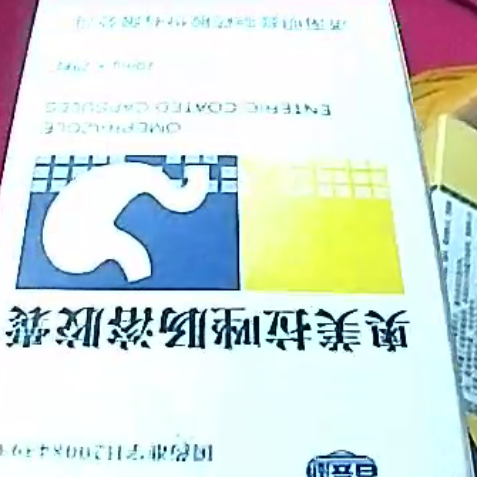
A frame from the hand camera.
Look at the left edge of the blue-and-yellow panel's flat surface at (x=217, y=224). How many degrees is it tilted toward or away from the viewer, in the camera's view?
Toward the viewer by 2°
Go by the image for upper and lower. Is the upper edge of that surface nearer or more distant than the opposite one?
More distant
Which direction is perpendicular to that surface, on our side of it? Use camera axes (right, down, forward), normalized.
(0.05, -0.57, -0.82)
